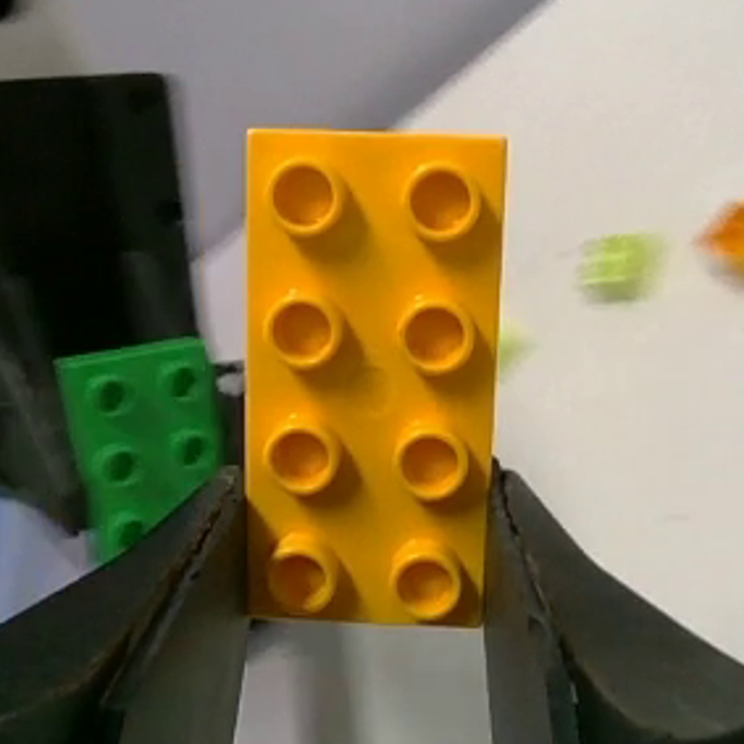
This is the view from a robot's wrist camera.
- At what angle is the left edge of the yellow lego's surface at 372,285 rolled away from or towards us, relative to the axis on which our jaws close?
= 1° away
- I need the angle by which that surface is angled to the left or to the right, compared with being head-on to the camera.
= 3° left
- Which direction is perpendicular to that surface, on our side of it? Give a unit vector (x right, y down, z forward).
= (-0.06, 0.17, -0.98)
